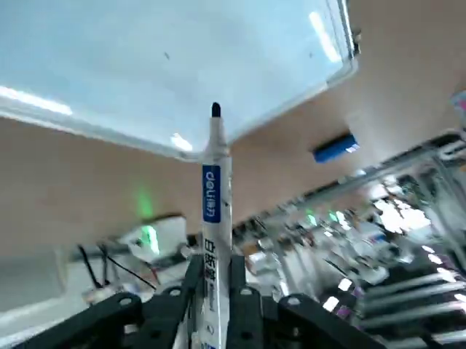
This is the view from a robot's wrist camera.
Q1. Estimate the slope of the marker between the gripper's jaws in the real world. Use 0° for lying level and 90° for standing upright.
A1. 65°

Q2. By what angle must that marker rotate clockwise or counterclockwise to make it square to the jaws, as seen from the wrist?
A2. 0°

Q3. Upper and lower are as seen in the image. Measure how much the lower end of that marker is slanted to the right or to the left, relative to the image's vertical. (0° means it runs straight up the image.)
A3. 0°

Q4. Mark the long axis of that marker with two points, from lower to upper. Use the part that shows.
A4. (217, 348) and (216, 102)

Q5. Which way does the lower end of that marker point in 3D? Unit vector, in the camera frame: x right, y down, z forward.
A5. [0.00, 1.00, -0.03]

